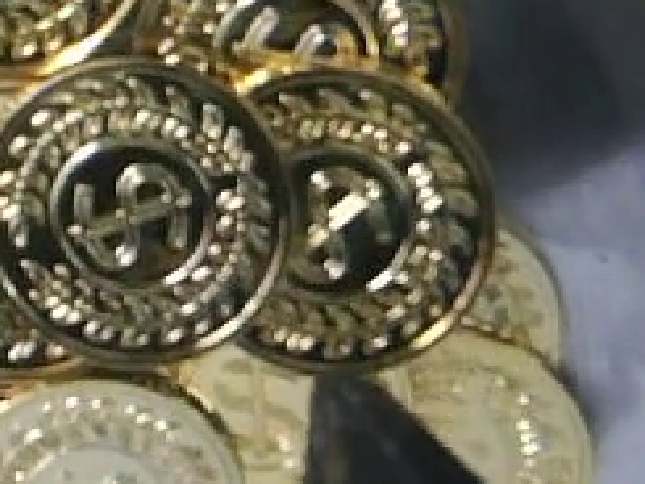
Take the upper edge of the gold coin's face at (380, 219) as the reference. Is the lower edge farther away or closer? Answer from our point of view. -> farther away
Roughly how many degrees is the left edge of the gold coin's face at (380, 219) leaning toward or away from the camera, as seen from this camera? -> 6° toward
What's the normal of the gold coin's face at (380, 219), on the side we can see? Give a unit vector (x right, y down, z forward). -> (0.05, 0.29, -0.96)
